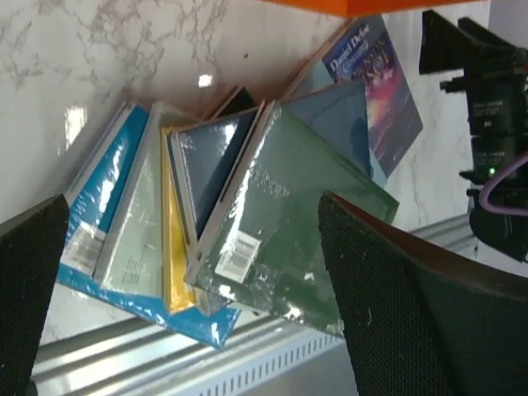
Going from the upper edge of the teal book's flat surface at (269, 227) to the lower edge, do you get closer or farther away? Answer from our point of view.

farther away

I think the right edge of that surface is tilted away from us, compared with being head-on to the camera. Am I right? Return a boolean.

true

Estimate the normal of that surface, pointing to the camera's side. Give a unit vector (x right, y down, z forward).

[0.67, 0.19, -0.72]

